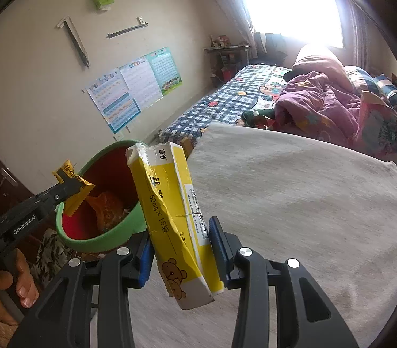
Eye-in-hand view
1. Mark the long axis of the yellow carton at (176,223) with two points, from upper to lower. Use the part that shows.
(153,139) and (202,305)
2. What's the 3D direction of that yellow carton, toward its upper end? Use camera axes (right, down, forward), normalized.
(-0.32, -0.88, 0.35)
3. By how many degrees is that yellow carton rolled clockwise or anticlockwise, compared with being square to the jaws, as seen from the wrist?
20 degrees anticlockwise
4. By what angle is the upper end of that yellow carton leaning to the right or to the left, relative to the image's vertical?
17 degrees to the left
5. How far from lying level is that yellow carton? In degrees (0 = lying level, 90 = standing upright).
22 degrees
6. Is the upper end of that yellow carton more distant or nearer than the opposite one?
more distant
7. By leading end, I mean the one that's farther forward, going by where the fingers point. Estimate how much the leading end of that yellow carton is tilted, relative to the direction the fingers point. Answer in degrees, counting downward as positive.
-54
